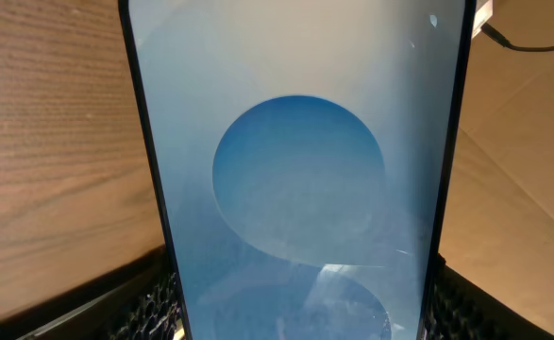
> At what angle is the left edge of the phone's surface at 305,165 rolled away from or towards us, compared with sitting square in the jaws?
0°
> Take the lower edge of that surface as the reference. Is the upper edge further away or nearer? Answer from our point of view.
nearer
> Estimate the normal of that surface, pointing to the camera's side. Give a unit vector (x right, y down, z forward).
[-0.08, 0.30, -0.95]
